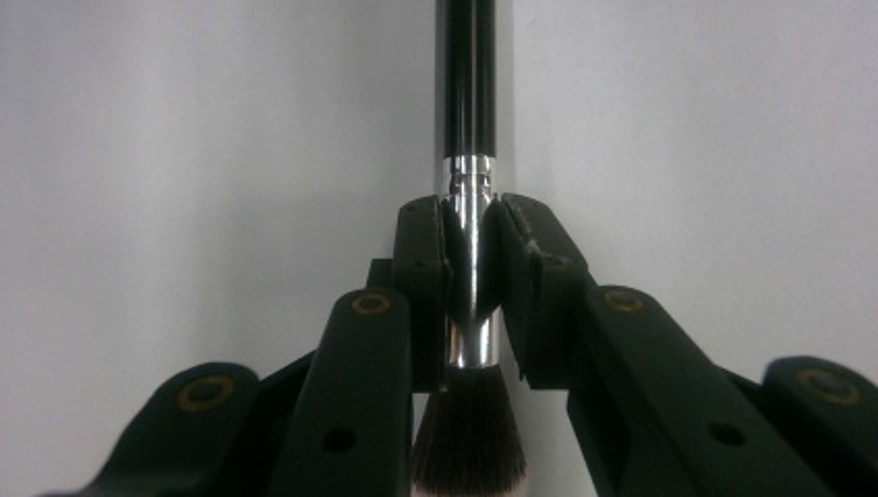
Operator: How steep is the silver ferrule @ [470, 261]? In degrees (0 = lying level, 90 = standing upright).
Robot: 4°.
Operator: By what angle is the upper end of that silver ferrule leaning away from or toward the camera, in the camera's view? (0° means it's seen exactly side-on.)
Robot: Away by 4°.
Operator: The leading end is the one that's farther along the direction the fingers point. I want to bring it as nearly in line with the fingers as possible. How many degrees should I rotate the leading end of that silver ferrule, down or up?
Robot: Turn it down by 67°.
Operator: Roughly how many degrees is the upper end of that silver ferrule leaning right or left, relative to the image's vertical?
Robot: 0°.
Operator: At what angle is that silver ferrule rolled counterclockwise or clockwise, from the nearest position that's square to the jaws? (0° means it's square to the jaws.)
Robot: 0°.
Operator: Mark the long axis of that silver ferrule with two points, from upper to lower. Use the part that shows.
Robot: [469, 155] and [470, 367]
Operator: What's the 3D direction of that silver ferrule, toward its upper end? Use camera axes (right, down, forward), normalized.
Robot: [0.00, -1.00, 0.09]
